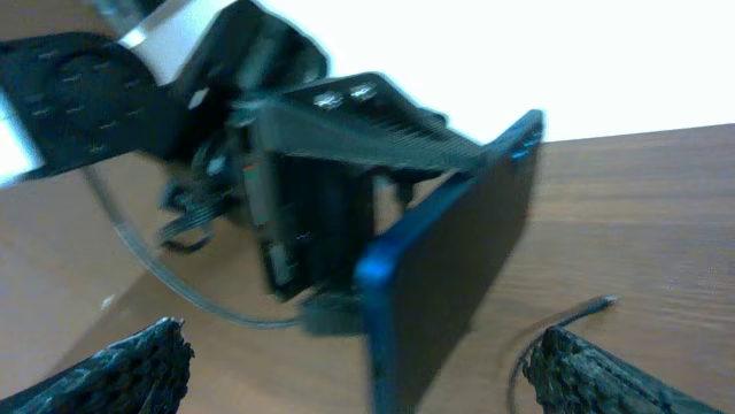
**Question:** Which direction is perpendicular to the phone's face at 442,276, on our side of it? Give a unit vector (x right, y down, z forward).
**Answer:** (0.79, 0.22, -0.57)

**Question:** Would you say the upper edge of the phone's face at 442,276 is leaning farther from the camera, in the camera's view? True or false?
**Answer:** False.

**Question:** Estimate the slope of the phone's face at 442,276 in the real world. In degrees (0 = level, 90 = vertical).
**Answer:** 79°.

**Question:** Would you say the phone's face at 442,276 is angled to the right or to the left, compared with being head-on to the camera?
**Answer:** Right.

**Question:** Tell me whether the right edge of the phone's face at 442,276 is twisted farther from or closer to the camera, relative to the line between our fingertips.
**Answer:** Farther.

